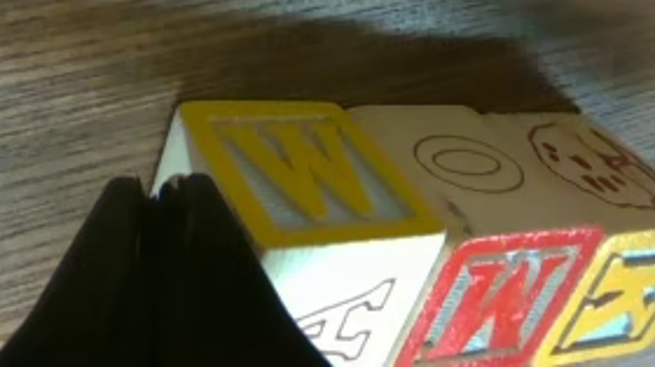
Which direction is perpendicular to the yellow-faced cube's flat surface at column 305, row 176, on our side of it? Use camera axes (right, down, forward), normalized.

(0.30, -0.76, -0.58)

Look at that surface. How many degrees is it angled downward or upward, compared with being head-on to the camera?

53° upward

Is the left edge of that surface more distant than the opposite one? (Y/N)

N

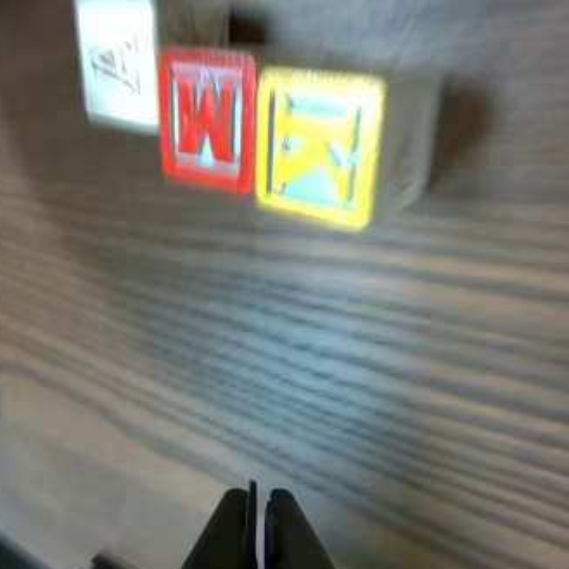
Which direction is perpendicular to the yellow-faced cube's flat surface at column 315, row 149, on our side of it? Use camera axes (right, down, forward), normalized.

(-0.55, 0.35, -0.76)

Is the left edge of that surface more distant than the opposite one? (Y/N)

Y

